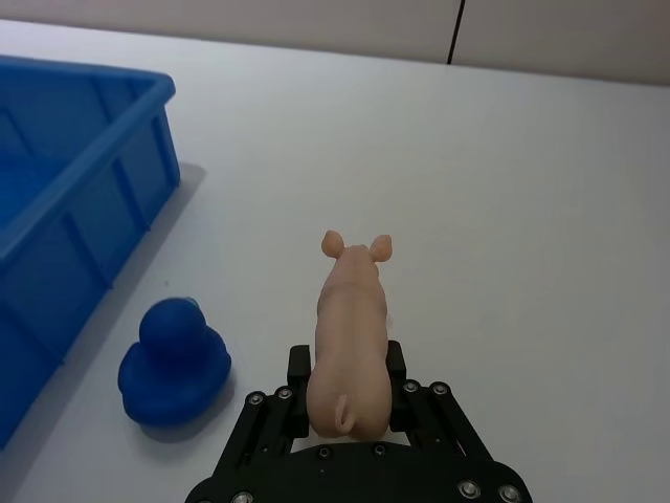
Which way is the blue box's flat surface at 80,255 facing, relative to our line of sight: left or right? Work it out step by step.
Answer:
Normal (right, down, forward): (0.99, 0.16, -0.01)
Result: Right
